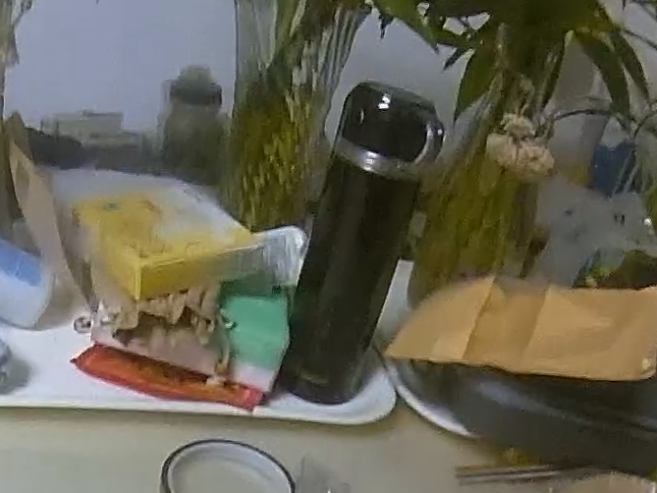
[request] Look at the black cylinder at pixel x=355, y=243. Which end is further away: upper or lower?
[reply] the lower end
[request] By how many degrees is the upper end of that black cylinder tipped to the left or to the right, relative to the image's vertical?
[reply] to the right by 13 degrees
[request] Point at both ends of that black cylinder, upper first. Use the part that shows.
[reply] x=388, y=86 and x=316, y=402
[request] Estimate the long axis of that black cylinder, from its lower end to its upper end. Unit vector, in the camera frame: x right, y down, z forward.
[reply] (0.21, -0.90, -0.38)
